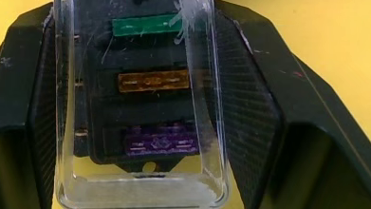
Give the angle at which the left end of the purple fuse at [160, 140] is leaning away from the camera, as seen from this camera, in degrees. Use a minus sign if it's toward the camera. -3
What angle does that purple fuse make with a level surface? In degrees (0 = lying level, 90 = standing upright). 7°
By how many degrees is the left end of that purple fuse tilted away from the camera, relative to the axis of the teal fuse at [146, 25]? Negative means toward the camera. 7
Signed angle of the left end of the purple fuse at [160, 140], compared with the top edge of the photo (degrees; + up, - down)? -2
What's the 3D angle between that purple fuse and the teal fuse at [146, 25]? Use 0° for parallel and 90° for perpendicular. 9°
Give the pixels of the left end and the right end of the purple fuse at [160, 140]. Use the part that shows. [124, 141] and [196, 139]
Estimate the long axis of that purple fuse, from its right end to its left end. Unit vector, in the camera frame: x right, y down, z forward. [-0.99, 0.07, -0.12]
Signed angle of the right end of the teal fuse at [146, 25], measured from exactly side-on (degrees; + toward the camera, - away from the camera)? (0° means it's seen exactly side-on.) -11
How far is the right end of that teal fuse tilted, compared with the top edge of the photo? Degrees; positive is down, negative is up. -5
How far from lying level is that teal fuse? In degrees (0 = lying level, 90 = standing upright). 1°
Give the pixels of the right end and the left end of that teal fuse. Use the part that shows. [181, 21] and [112, 28]
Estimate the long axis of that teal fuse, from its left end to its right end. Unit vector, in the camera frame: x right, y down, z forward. [0.96, -0.14, 0.26]
